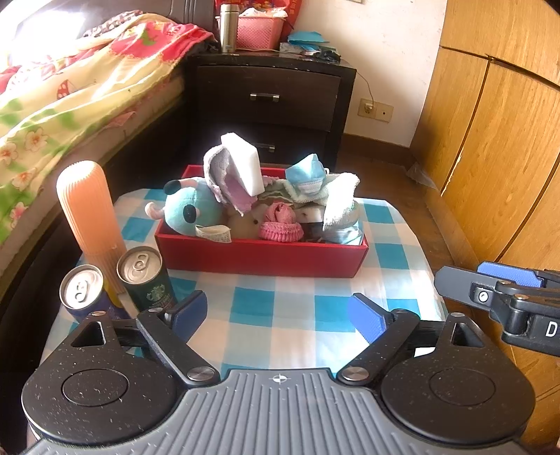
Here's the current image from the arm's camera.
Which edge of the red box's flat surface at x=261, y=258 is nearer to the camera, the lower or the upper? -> Upper
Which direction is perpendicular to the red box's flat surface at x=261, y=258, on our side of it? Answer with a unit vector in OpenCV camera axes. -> [0.02, 0.70, -0.72]
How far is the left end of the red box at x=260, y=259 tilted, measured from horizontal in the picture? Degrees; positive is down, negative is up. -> -3
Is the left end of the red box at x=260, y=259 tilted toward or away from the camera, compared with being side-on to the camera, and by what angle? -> Toward by 1 degree
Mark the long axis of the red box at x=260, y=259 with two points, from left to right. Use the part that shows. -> x=153, y=252 and x=367, y=263
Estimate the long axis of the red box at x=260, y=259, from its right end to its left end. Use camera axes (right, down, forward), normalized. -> [-0.99, -0.06, -0.08]
